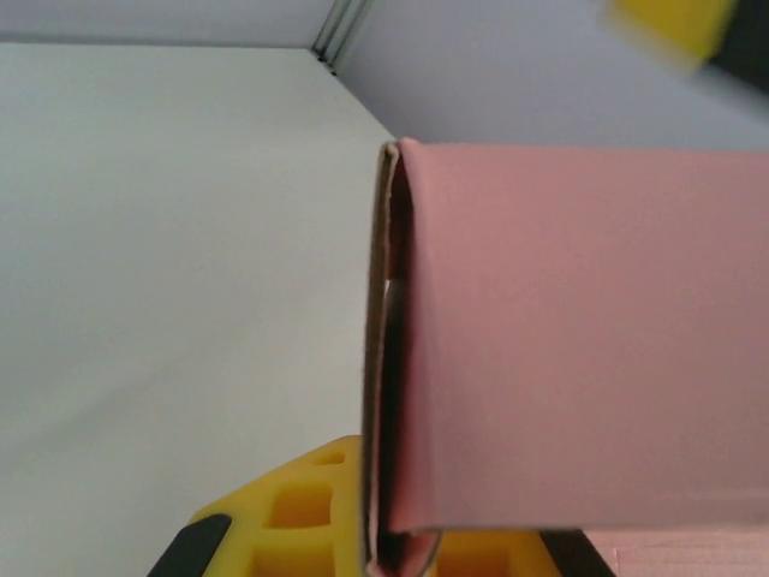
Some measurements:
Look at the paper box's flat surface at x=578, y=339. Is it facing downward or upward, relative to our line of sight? upward
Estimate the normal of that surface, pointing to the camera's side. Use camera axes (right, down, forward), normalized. (0.07, -0.36, -0.93)
